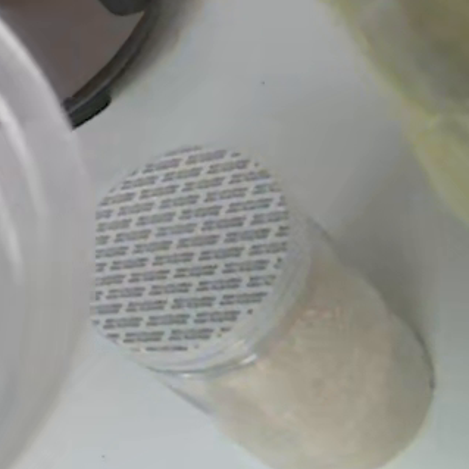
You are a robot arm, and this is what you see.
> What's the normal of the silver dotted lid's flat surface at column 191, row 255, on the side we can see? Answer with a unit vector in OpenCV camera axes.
(-0.42, -0.46, -0.78)
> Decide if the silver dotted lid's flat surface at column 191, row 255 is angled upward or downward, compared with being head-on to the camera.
Upward
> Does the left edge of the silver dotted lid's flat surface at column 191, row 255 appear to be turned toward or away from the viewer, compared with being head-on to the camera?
Away from the viewer
